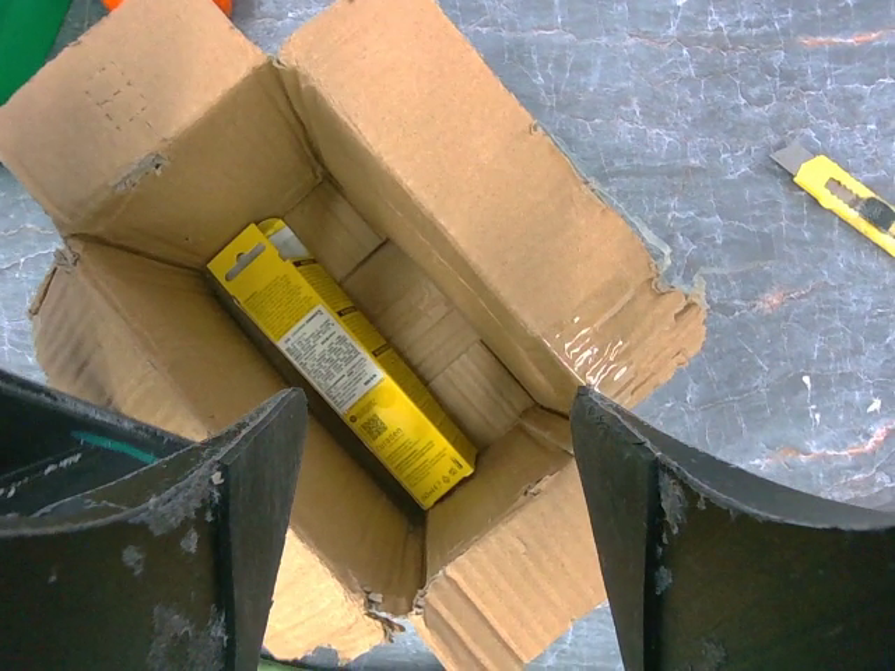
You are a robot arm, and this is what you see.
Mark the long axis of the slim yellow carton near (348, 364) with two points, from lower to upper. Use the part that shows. (457, 485) and (235, 236)
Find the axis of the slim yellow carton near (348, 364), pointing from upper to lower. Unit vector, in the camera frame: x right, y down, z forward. [0.67, 0.74, -0.02]
